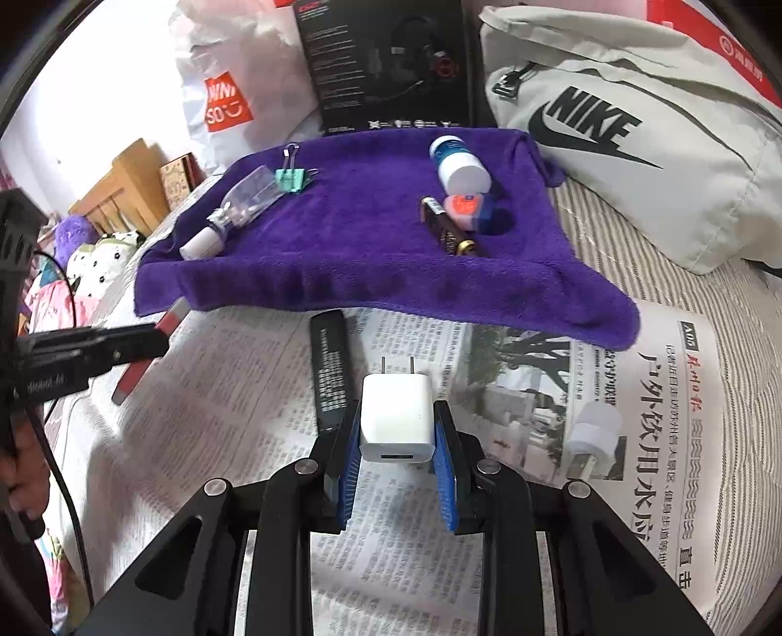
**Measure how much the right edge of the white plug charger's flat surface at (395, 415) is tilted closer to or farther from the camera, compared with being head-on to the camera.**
closer by 7°

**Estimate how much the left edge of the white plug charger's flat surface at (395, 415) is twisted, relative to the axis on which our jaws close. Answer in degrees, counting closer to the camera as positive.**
-7

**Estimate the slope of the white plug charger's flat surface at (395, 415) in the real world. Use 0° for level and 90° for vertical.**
4°

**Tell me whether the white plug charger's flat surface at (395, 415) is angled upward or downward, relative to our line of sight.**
up

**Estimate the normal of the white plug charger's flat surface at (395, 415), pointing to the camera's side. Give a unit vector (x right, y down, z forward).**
x=-0.13, y=-0.65, z=-0.75

